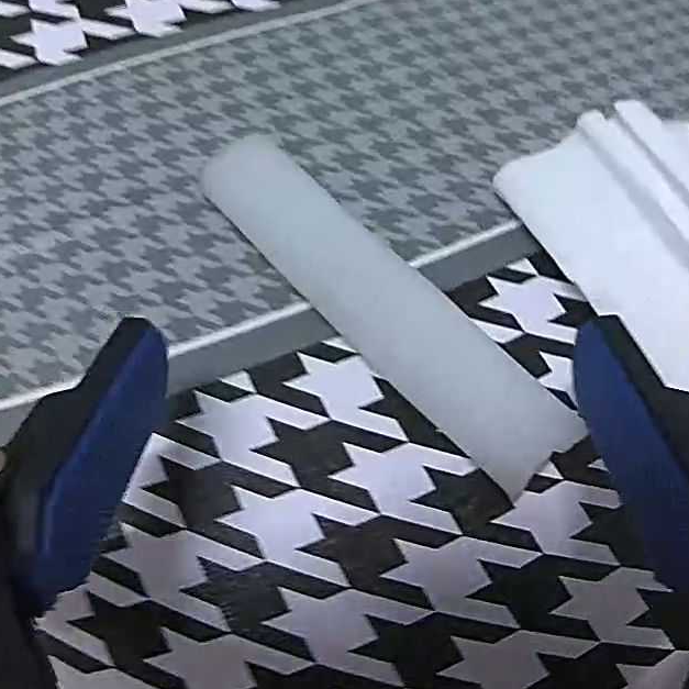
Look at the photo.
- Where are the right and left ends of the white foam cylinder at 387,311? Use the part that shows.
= 556,467 and 224,148
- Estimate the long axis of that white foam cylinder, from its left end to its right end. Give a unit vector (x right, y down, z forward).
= (0.67, 0.69, -0.27)
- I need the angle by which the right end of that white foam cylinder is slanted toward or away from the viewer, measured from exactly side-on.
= toward by 17 deg
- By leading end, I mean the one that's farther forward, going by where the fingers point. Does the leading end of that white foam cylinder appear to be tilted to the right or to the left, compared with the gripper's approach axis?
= left
